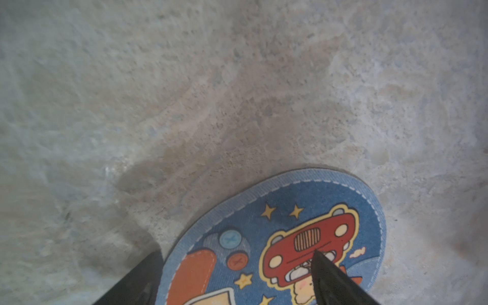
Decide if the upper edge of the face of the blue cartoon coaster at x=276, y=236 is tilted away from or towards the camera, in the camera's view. towards
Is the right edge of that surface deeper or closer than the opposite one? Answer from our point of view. deeper
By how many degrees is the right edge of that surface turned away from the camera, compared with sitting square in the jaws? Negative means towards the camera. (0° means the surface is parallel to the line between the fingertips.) 14
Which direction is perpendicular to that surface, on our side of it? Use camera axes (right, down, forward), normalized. x=0.26, y=0.29, z=-0.92
